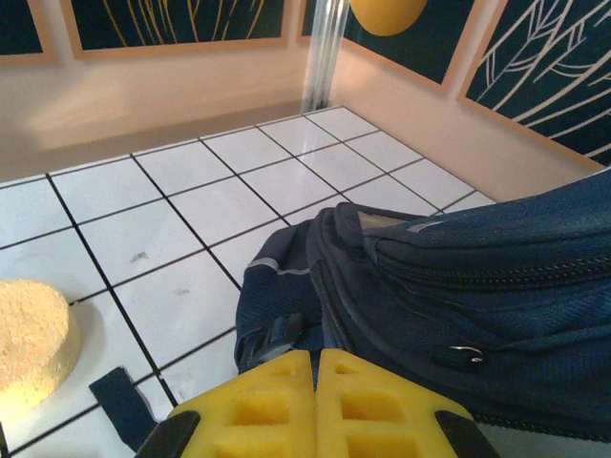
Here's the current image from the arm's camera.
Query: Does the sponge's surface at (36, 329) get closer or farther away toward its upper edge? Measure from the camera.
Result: farther away
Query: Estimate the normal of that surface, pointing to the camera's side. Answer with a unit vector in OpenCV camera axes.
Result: [0.16, -0.73, -0.67]
